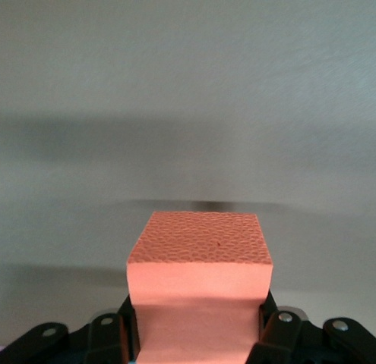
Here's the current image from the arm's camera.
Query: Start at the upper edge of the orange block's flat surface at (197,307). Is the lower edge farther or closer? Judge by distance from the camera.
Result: Farther
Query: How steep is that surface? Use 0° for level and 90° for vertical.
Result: 3 degrees
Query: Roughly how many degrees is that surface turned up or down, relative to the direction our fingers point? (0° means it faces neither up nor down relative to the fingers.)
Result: Down by 7 degrees
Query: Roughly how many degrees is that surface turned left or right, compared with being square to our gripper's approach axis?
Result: Right by 2 degrees
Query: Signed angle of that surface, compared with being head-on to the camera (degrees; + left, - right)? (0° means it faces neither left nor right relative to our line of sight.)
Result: 1
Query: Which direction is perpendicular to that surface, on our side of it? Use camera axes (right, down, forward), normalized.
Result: x=-0.06, y=0.24, z=-0.97
